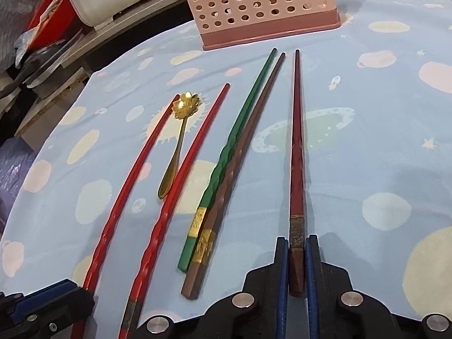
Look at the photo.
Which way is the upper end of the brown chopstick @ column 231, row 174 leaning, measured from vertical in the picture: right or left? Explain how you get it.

Ends: upper column 284, row 53; lower column 187, row 298
Result: Right.

